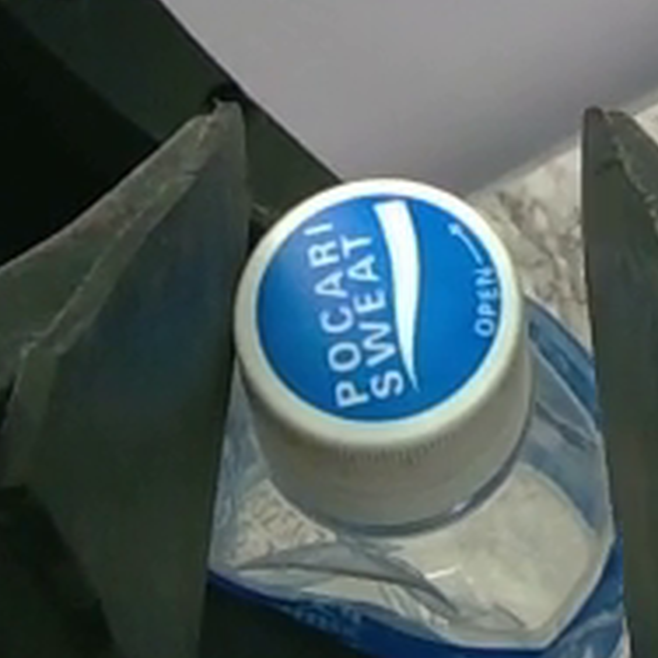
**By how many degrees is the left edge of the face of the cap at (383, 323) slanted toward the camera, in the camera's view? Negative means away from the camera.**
-2

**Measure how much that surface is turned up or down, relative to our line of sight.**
23° up

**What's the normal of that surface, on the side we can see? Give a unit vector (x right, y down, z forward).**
[-0.07, -0.39, -0.92]

